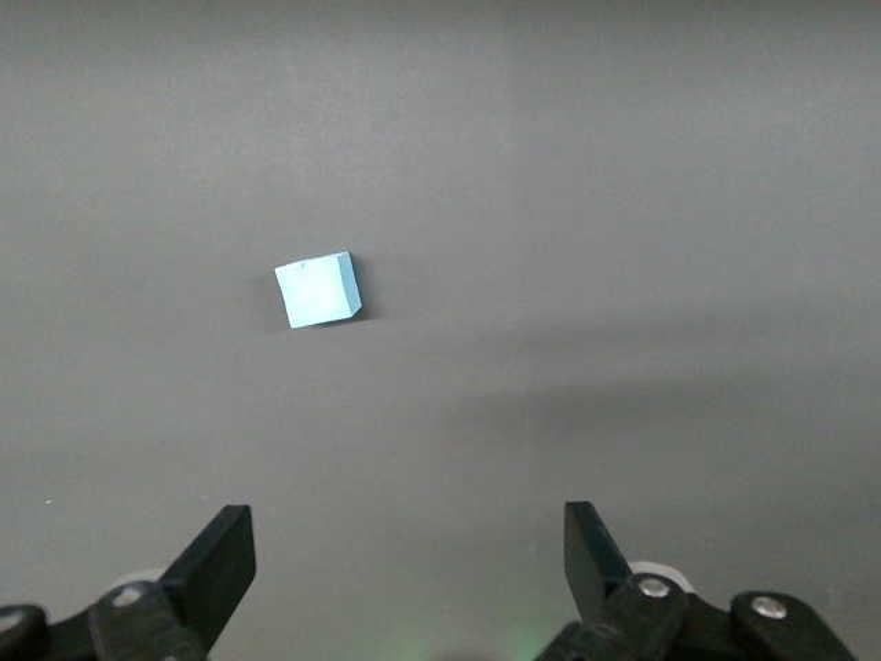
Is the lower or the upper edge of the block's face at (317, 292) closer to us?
The upper edge.

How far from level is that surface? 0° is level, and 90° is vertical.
2°.

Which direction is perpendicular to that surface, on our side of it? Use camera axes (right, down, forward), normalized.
x=-0.05, y=0.21, z=-0.98

